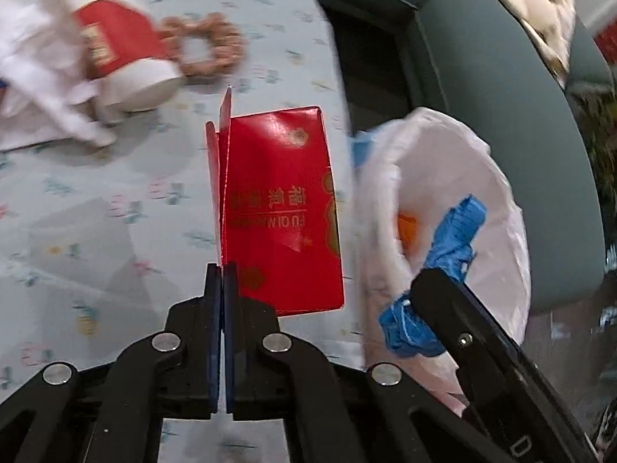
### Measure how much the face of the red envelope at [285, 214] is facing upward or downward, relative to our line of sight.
Upward by 2 degrees.

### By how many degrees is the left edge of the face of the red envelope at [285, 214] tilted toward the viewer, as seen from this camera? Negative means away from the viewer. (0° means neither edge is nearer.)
-4

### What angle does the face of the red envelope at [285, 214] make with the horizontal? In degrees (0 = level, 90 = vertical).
33 degrees.

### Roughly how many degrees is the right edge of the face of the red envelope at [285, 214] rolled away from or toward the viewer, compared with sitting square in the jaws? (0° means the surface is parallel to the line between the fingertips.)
Toward the viewer by 15 degrees.

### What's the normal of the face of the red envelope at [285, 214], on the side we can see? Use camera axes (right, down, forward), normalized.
x=0.00, y=0.00, z=-1.00

